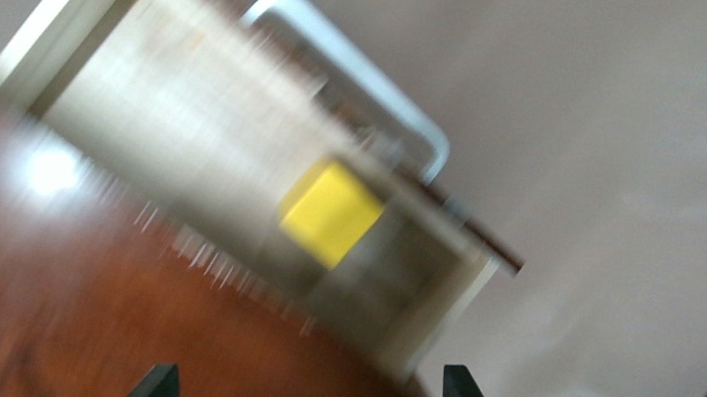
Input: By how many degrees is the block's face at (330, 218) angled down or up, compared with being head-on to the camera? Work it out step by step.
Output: Normal (right, down, forward): x=0.13, y=0.17, z=-0.98
Result: 12° down.
